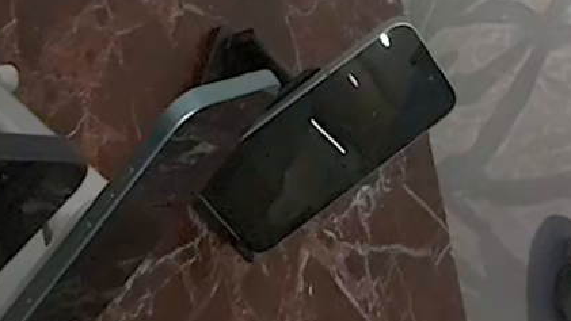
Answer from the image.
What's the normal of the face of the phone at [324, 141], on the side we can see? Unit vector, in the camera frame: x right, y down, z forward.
(0.19, 0.58, -0.79)
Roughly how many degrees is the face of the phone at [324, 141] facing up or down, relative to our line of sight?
Down by 35 degrees.
